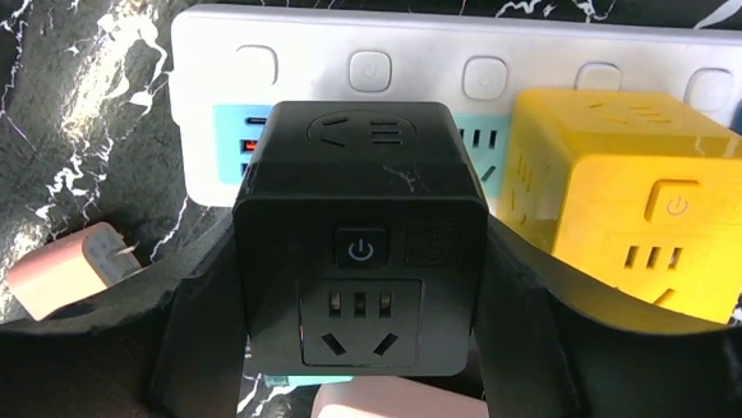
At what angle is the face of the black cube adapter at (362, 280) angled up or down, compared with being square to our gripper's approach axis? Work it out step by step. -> Normal (right, down, forward): x=0.02, y=0.45, z=-0.89
Fingers: x=-0.01, y=-0.83, z=0.55
Result: 30 deg up
